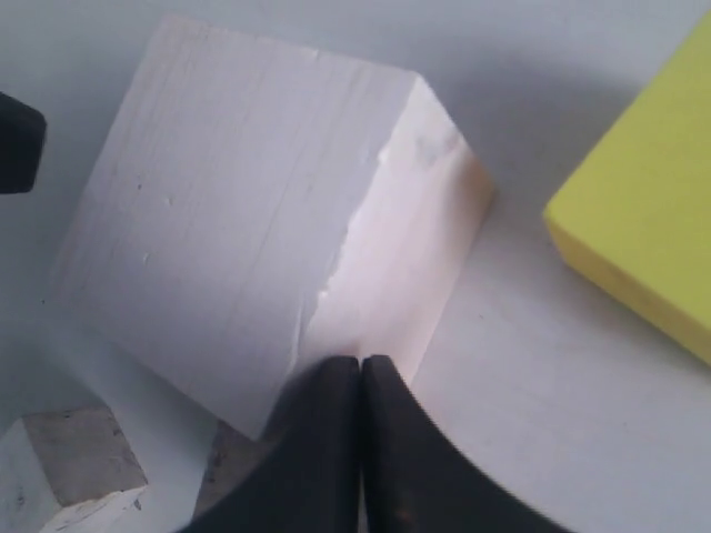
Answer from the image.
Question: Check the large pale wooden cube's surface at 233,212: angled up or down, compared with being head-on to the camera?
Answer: Up.

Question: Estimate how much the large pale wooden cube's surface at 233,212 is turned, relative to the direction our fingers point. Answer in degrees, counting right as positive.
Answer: -28

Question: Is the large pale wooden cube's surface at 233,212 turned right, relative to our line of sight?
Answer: Nope.

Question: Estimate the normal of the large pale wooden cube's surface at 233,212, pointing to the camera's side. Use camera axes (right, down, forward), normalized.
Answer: x=-0.39, y=-0.14, z=-0.91

